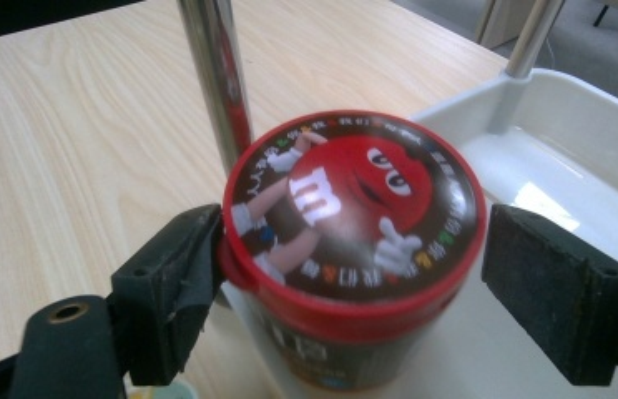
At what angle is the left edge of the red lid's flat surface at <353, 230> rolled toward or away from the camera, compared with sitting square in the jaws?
0 degrees.
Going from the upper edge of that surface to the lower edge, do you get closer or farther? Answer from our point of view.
Closer.
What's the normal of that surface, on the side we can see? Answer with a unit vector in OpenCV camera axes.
x=-0.01, y=-0.61, z=-0.79
